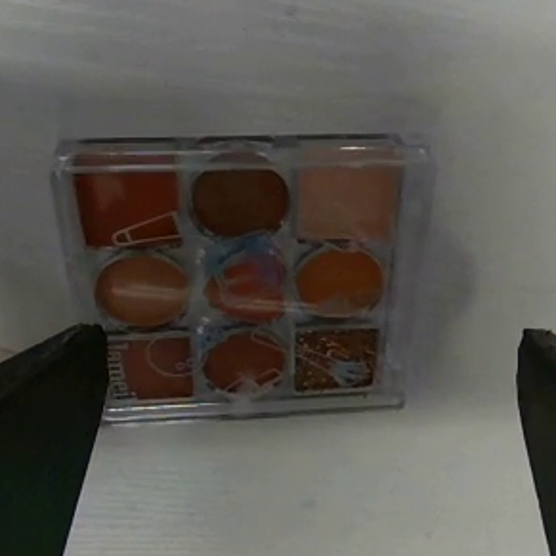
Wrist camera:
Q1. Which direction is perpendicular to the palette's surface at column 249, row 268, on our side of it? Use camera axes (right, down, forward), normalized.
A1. (0.10, 0.57, -0.81)

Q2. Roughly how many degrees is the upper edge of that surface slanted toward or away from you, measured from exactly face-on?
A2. 34 degrees toward me

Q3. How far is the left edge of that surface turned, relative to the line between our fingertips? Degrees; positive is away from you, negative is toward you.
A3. -10

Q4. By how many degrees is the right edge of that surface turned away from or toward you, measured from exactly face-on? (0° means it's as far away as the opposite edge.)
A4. 5 degrees away from me

